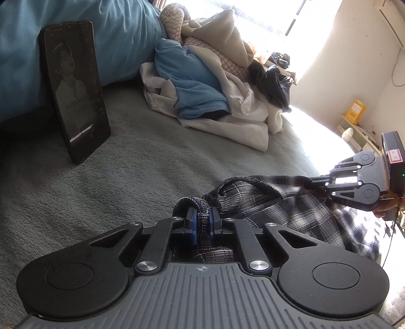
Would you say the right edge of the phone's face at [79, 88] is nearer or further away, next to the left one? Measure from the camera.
Further away
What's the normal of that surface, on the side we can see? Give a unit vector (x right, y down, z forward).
(0.97, 0.14, -0.19)
